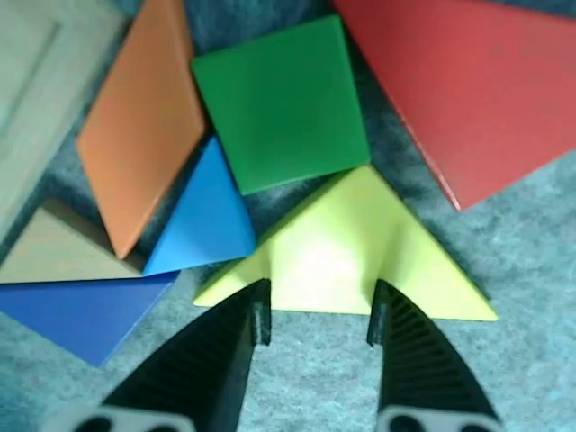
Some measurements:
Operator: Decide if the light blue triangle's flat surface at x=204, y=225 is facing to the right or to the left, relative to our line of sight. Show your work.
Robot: Normal (right, down, forward): [-0.09, 0.53, -0.84]
Result: Left
